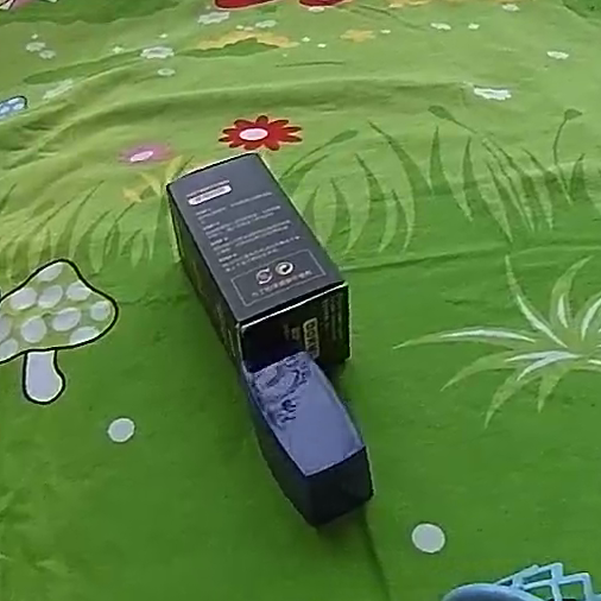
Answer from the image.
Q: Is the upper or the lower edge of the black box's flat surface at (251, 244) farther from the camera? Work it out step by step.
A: Normal (right, down, forward): x=-0.08, y=-0.69, z=-0.72
Result: Upper
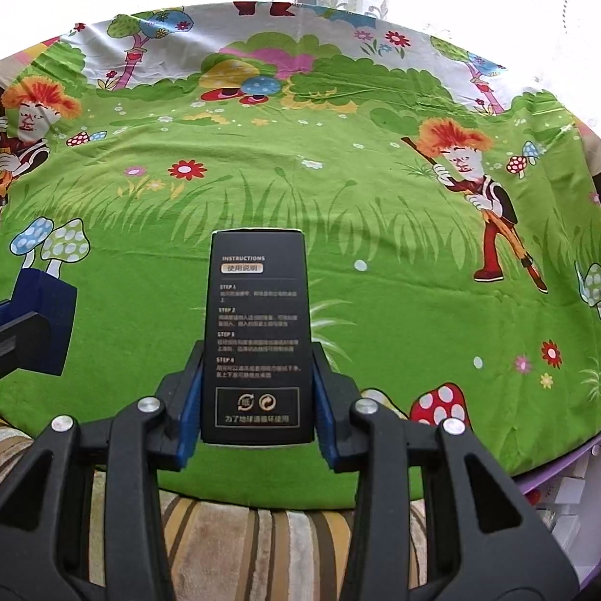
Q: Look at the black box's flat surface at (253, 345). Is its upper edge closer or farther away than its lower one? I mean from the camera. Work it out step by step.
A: Normal (right, down, forward): x=0.12, y=-0.35, z=-0.93
Result: Farther away
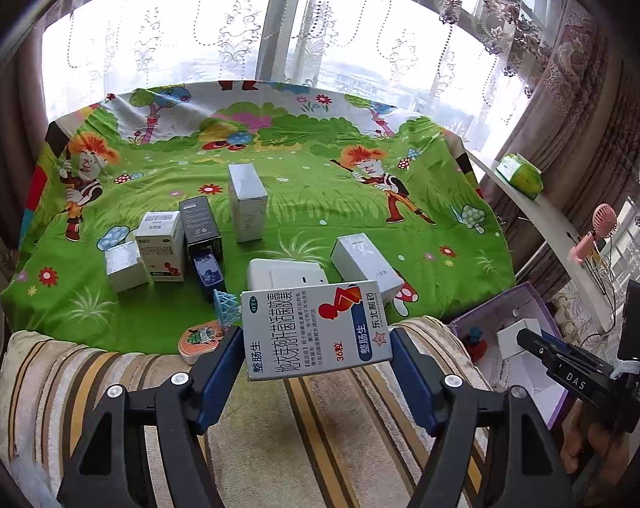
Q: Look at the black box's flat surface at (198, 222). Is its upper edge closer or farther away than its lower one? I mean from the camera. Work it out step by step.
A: Normal (right, down, forward): x=0.22, y=-0.67, z=-0.71
Result: Farther away
